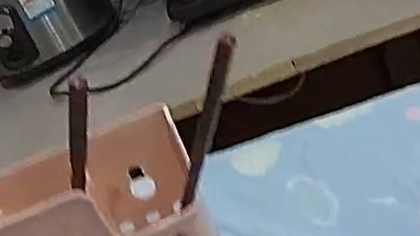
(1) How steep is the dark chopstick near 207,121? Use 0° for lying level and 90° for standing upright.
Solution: 55°
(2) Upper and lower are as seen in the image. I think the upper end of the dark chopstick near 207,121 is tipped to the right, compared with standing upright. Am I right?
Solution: yes
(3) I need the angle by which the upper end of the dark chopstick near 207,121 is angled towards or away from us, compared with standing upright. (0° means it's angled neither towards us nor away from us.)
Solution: towards by 25°
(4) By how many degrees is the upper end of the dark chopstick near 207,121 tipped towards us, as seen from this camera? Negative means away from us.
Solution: 45
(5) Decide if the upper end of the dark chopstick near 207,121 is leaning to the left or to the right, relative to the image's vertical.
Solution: right
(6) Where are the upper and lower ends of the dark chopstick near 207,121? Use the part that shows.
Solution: 229,33 and 185,209
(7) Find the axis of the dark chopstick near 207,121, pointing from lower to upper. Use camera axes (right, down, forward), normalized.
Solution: [0.18, -0.71, -0.68]
